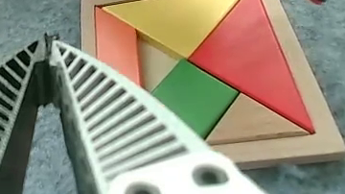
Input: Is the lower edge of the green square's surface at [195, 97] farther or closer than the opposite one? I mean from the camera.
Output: closer
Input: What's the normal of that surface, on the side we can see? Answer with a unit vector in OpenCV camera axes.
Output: (-0.08, -0.49, -0.87)
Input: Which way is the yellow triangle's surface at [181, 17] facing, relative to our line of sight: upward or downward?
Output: up
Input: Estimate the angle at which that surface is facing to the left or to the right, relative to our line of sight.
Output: left by 6°
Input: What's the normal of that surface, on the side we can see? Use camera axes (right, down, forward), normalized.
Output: (-0.08, -0.48, -0.87)
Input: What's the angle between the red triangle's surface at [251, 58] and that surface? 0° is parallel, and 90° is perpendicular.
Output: 1°
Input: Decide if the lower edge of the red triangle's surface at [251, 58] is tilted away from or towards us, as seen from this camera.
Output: towards
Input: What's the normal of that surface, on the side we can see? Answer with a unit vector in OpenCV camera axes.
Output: (-0.07, -0.48, -0.87)
